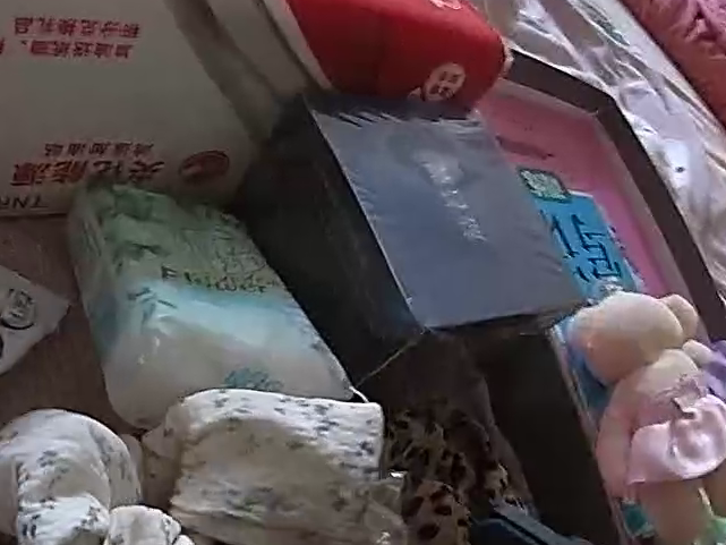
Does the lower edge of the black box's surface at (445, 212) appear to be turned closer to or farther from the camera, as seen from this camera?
Closer.
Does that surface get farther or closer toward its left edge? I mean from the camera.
Closer.
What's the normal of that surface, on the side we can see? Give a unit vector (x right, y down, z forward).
(0.51, -0.52, -0.68)
